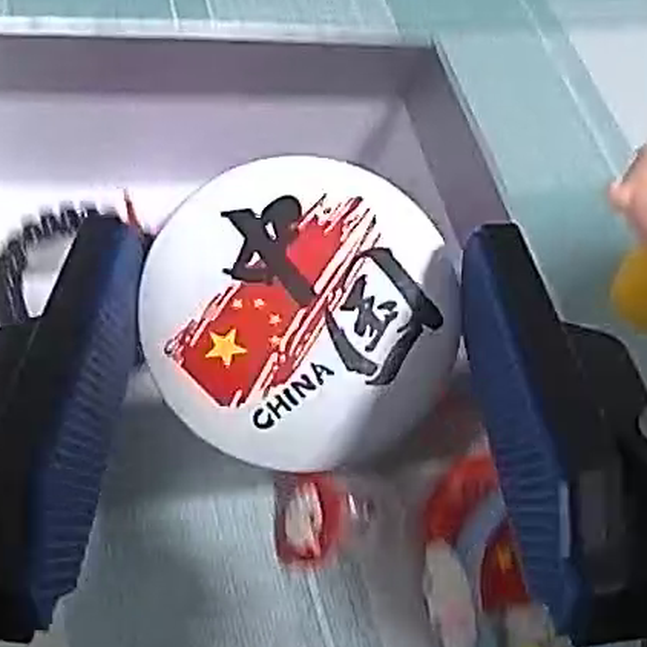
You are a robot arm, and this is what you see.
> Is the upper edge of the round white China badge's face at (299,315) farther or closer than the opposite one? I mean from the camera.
Farther.
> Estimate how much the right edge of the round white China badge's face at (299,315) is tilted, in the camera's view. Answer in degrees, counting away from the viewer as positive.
0
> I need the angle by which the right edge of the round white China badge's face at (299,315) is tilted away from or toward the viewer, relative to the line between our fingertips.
1 degree toward the viewer.
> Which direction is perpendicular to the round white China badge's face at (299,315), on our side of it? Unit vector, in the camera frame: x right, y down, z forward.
x=0.02, y=-0.15, z=-0.99
